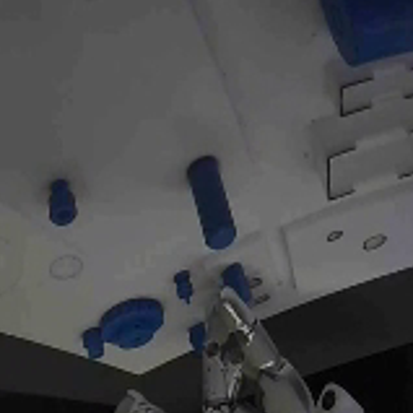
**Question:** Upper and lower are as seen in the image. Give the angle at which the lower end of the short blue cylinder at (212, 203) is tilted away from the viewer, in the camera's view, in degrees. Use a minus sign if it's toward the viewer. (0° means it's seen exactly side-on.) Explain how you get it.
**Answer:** Ends: lower (224, 248); upper (199, 158)
Axis, upper to lower (right, down, forward): x=0.26, y=0.82, z=-0.50
Result: -31

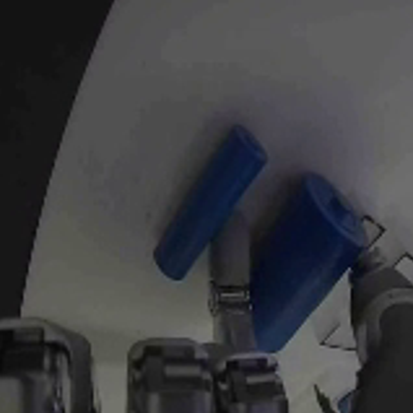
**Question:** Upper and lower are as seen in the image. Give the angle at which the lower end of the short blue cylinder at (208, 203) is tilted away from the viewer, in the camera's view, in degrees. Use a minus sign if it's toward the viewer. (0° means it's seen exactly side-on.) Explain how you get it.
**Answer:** Ends: lower (165, 271); upper (254, 136)
Axis, upper to lower (right, down, forward): x=-0.58, y=0.71, z=0.39
Result: 24

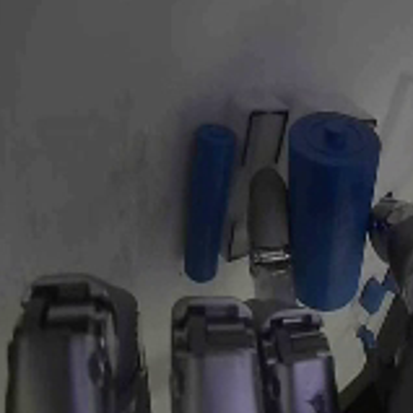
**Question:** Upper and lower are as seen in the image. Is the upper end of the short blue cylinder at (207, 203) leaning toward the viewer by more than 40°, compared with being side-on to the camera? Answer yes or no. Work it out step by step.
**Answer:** Ends: upper (217, 125); lower (200, 282)
Axis, lower to upper (right, down, forward): x=0.12, y=-0.91, z=-0.40
Result: No.

